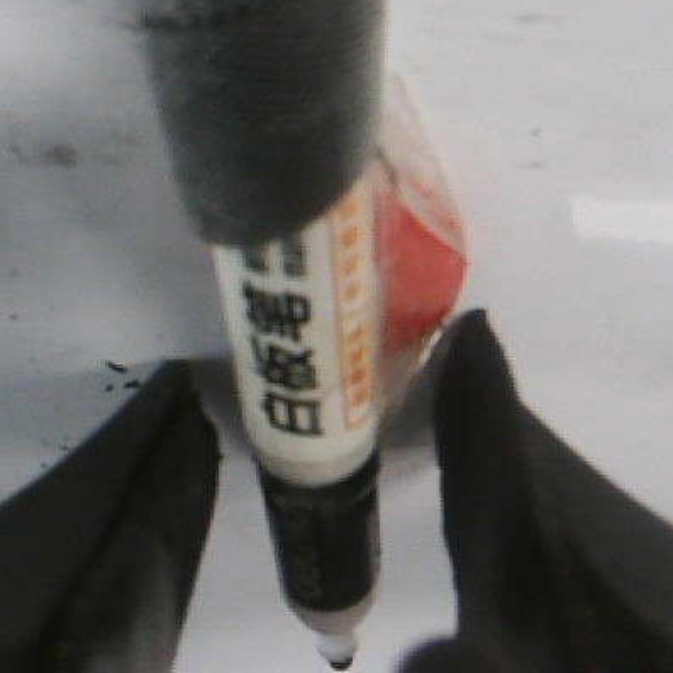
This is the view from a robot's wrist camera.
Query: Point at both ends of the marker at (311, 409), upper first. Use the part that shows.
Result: (297, 181) and (328, 669)
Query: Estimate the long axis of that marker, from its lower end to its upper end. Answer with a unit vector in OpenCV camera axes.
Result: (-0.03, -0.72, -0.69)
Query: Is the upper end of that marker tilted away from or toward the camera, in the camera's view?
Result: toward
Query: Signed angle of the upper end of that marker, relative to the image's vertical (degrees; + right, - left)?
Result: -4
